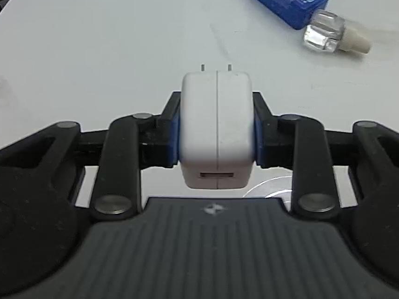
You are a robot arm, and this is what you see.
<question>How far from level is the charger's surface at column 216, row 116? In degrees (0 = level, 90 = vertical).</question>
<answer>4°</answer>
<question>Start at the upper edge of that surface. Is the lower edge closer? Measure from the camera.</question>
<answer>yes</answer>
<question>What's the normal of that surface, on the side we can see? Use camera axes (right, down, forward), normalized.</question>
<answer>[-0.04, -0.41, -0.91]</answer>
